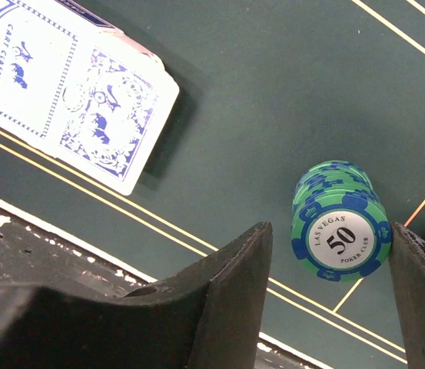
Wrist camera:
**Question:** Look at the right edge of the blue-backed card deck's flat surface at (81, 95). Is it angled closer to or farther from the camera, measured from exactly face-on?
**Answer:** closer to the camera

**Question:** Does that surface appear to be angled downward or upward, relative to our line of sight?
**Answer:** downward

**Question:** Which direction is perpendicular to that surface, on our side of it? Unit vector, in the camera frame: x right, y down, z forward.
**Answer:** (-0.34, 0.35, -0.87)

